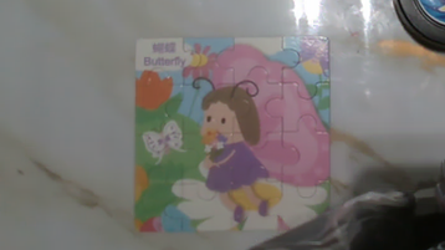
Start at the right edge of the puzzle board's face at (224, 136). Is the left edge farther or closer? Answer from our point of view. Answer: Farther
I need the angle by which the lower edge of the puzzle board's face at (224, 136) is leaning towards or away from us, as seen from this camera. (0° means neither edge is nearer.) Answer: Away by 7 deg
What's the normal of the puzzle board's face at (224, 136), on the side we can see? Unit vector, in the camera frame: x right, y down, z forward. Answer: [-0.24, 0.10, -0.97]
